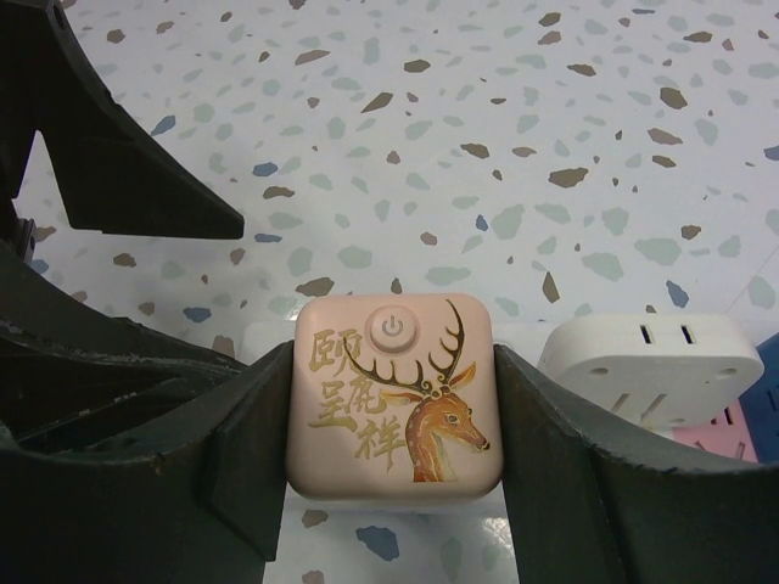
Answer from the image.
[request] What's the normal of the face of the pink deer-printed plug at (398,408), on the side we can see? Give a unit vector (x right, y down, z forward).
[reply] [-0.03, -0.46, -0.89]
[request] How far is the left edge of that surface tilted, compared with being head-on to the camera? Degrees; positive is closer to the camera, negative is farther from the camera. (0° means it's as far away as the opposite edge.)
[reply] -1
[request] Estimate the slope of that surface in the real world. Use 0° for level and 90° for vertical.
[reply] 3 deg.
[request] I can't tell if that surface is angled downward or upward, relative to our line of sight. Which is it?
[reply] Up.
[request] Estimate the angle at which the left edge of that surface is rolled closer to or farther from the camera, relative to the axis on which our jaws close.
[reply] 1 deg farther.
